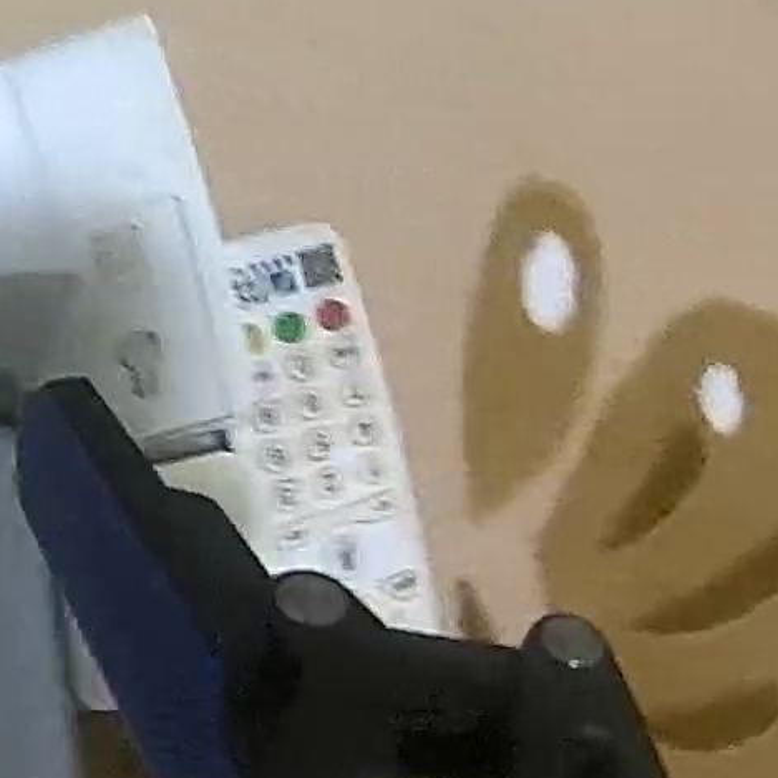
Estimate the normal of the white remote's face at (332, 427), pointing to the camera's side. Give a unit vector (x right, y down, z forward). (0.36, -0.25, -0.90)
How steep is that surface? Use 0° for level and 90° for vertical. 6 degrees
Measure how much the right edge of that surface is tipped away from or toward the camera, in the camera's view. away from the camera by 18 degrees
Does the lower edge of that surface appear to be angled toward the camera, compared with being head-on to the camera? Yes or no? yes
